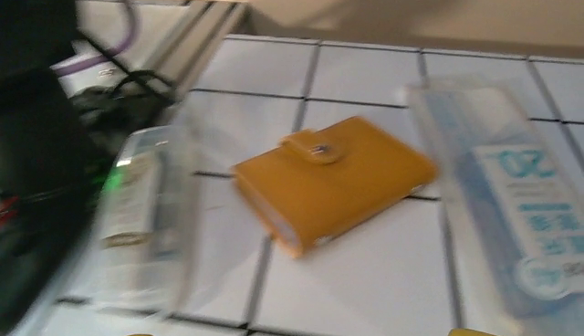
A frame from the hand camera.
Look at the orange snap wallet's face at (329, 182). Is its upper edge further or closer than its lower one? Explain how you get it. Normal (right, down, forward): (0.04, -0.71, -0.70)
Result: Further
